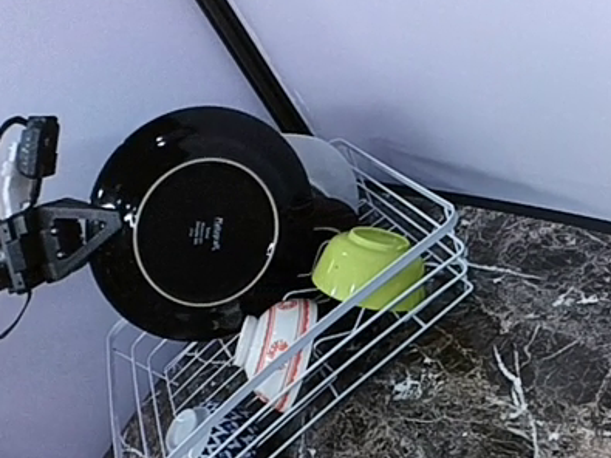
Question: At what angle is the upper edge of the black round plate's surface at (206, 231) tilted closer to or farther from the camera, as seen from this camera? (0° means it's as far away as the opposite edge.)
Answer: 6 degrees closer to the camera

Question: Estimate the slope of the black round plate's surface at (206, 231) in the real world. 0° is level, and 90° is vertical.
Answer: 78 degrees

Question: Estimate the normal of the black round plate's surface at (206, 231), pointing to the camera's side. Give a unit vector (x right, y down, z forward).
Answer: (0.29, 0.11, -0.95)

